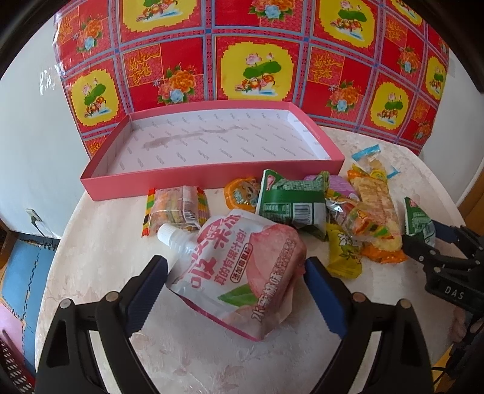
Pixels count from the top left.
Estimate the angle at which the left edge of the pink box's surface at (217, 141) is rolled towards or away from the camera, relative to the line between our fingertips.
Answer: 0°
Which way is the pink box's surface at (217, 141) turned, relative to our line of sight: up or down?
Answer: up
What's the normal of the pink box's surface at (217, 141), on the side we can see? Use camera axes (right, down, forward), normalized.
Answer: [0.05, -0.67, -0.74]
